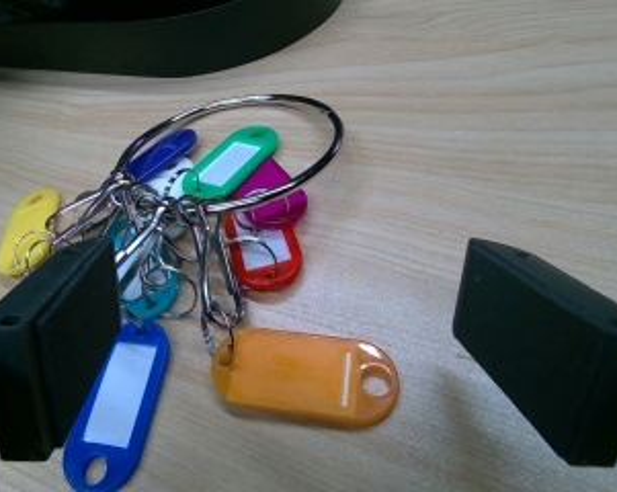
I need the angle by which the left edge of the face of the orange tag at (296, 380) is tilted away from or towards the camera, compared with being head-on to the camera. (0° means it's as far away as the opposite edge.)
5° away from the camera
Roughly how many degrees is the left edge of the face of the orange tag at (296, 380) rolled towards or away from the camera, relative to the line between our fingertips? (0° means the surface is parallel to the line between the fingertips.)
11° away from the camera
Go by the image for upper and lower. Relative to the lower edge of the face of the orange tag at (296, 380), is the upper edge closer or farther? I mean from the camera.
farther
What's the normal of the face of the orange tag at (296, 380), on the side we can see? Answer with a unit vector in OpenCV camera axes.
(-0.07, -0.56, -0.82)
